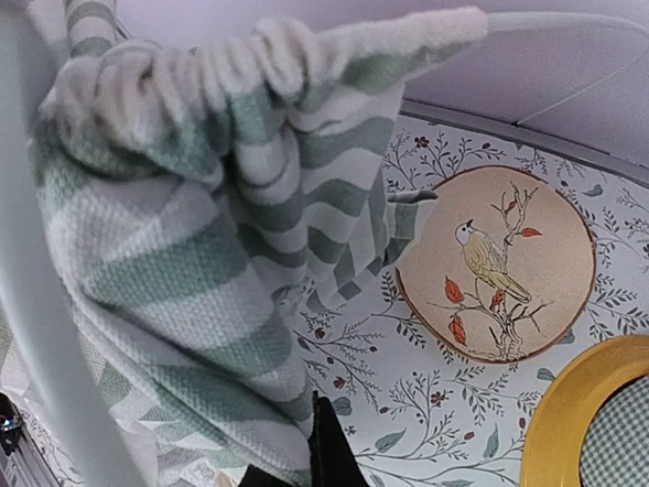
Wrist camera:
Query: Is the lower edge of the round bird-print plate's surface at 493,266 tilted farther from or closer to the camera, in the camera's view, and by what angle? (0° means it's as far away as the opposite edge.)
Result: 19° closer to the camera.
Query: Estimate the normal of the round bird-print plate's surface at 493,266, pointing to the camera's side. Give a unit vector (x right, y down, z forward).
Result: [-0.31, -0.38, -0.87]
